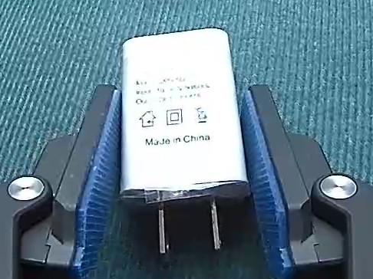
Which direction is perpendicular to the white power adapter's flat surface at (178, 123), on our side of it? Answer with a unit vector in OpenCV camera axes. x=-0.09, y=-0.44, z=-0.90
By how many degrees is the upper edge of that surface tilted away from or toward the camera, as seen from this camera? 28° away.
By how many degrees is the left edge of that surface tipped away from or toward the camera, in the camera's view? 7° away.
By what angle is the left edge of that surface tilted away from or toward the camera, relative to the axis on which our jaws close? 5° away.
